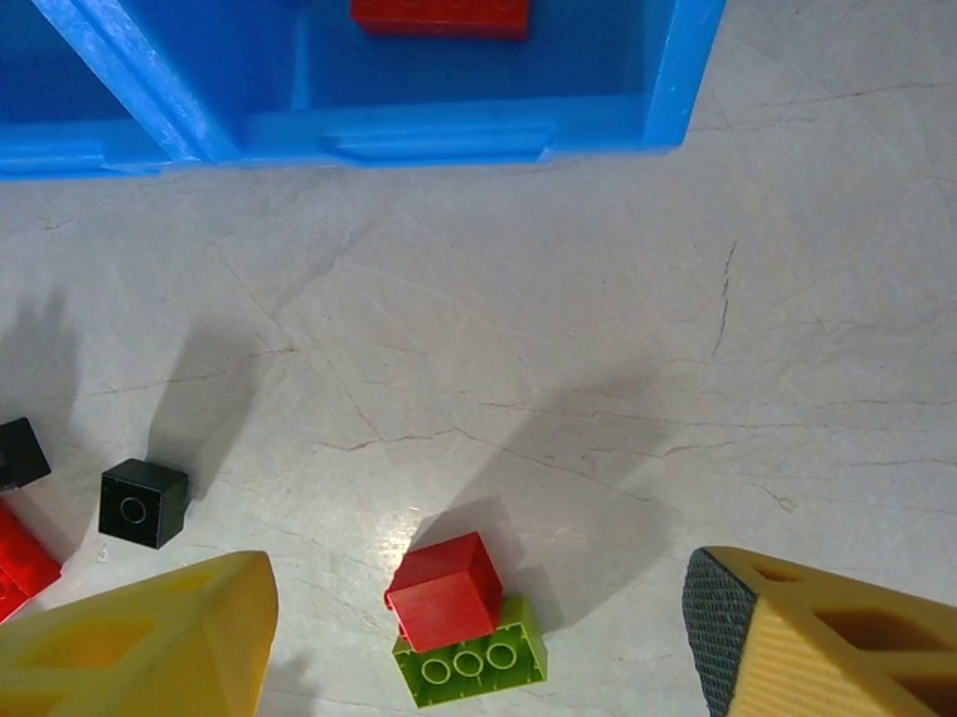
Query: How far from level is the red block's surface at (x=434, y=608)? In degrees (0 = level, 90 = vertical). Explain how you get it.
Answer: Normal (right, down, forward): [-0.08, 0.25, -0.97]
Up: [-0.13, 0.21, -0.97]
Result: 3°
